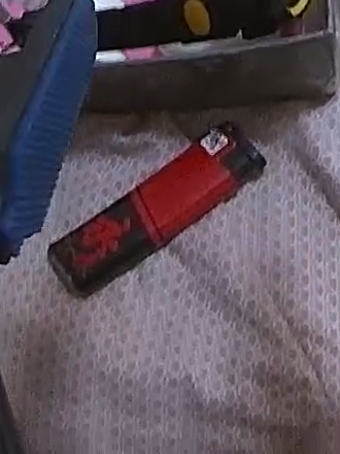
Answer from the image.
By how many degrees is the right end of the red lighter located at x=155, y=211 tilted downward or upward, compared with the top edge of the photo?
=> Up by 37 degrees.
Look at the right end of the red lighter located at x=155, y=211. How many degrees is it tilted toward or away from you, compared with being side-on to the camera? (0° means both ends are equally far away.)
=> Toward by 1 degree.
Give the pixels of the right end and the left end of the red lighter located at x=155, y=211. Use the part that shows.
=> x=247, y=138 and x=60, y=279
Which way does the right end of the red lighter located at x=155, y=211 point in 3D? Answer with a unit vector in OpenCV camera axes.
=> (0.77, -0.64, -0.02)
